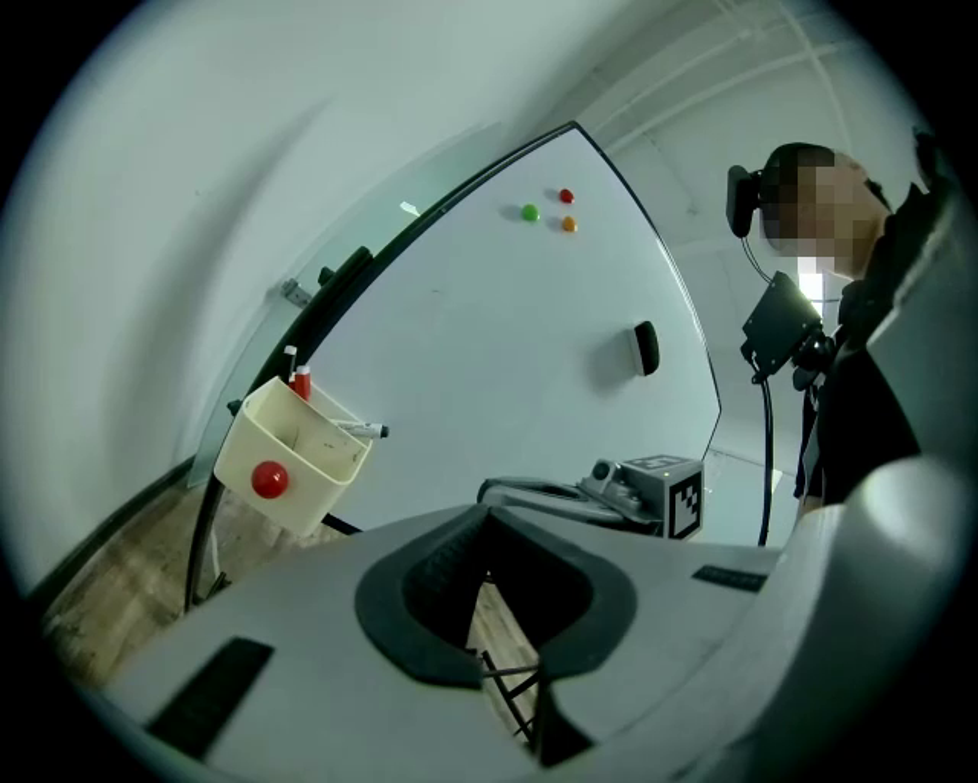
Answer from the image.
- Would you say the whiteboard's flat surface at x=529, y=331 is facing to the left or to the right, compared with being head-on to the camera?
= Right.
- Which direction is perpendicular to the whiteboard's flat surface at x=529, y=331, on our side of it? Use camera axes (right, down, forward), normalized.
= (0.36, 0.12, -0.92)
